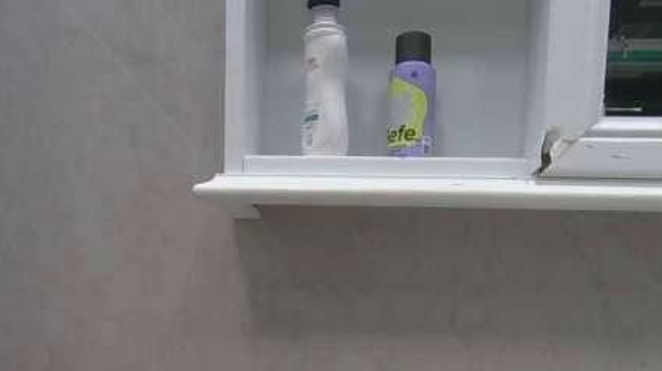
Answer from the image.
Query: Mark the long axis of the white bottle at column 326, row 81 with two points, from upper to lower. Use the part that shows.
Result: column 327, row 0 and column 324, row 155
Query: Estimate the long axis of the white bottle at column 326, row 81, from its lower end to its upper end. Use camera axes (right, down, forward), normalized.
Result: (0.02, -0.96, 0.28)
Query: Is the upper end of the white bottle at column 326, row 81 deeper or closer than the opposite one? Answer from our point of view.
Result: Deeper.
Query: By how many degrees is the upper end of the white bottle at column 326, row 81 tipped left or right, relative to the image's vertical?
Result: Right by 1 degree.
